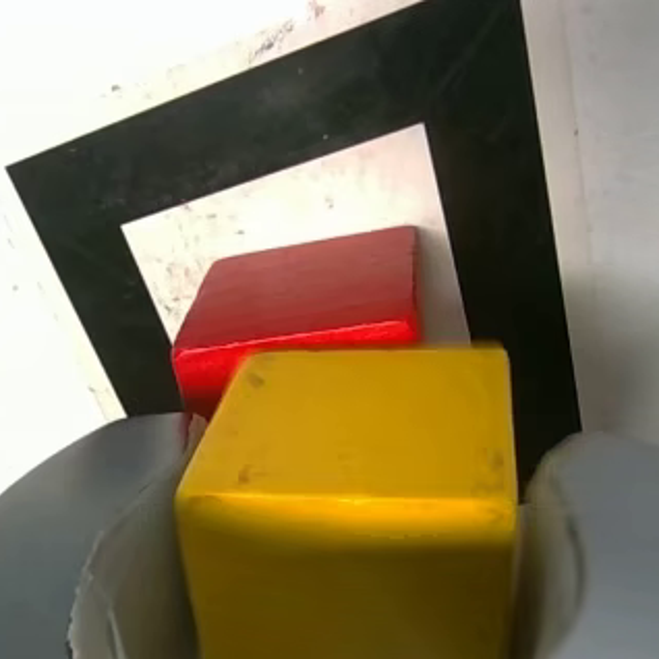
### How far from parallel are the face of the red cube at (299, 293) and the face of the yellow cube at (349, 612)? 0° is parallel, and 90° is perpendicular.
83 degrees

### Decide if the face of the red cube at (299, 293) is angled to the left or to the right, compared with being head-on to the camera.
left

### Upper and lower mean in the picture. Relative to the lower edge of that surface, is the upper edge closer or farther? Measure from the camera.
farther

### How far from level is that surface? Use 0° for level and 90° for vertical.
90 degrees

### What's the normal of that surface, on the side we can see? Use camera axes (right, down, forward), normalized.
x=-0.17, y=-0.89, z=-0.43

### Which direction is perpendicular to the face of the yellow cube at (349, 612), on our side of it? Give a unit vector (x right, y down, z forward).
x=-0.11, y=0.34, z=-0.93

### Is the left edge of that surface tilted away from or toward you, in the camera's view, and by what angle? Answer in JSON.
{"direction": "away", "degrees": 8}

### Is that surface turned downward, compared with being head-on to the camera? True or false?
true

